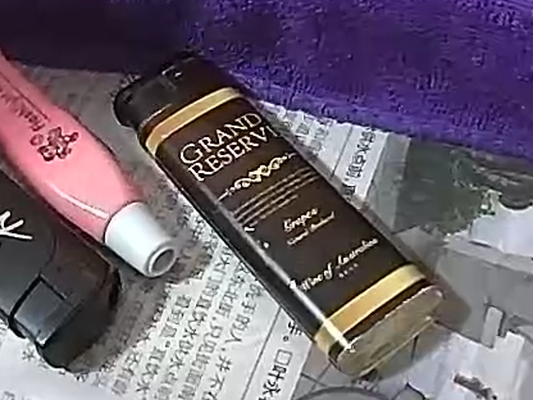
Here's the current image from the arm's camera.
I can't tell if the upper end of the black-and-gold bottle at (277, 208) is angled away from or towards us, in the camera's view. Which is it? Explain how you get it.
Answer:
Ends: upper (147, 64); lower (409, 350)
Axis, lower to upper (right, down, forward): x=-0.57, y=-0.63, z=0.52
Result: Away from us.
